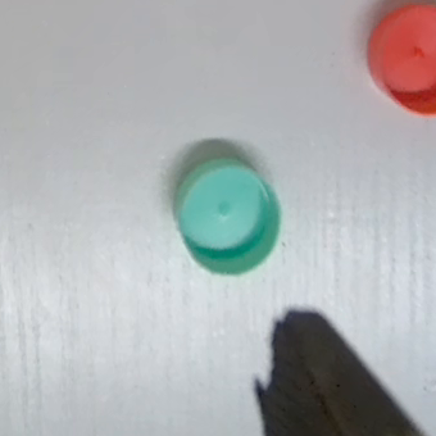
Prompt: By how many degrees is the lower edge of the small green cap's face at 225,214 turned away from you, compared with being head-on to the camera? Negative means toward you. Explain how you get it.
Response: Normal (right, down, forward): [0.22, 0.36, -0.90]
Result: 22

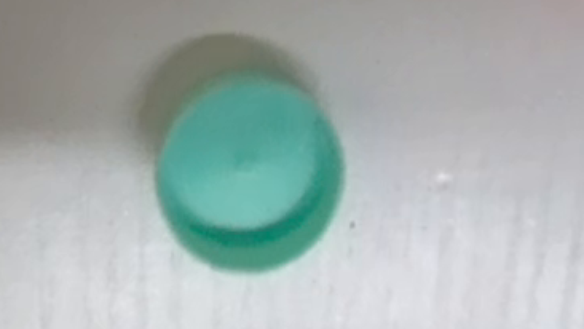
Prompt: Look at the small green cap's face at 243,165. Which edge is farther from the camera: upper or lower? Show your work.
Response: Normal (right, down, forward): [0.11, 0.35, -0.93]
Result: the lower edge

